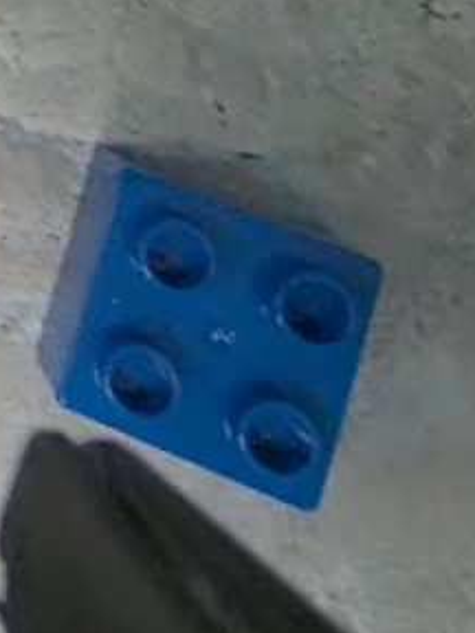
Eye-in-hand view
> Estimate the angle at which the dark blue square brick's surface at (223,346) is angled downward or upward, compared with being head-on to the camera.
11 degrees downward
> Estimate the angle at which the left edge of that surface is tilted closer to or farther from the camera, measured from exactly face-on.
14 degrees closer to the camera
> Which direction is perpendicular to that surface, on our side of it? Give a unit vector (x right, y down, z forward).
x=0.25, y=0.17, z=-0.95
